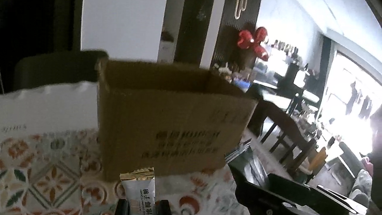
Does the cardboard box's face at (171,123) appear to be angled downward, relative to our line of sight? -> Yep.
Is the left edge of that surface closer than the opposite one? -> Yep.
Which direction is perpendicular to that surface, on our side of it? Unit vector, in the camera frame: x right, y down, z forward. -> [0.42, 0.51, -0.75]
